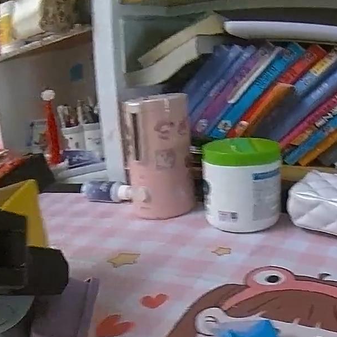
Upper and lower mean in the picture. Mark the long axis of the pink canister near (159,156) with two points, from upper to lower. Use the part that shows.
(154,95) and (165,218)
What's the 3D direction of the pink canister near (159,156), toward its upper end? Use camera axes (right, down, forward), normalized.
(-0.11, -0.97, -0.23)
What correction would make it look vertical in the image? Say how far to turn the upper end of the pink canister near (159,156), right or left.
Turn it 5 deg right
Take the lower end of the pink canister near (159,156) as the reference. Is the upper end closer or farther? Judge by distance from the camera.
Closer
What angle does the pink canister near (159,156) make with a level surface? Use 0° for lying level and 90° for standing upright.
89 deg
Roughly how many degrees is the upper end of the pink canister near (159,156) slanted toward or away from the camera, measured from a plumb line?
1 deg away from the camera
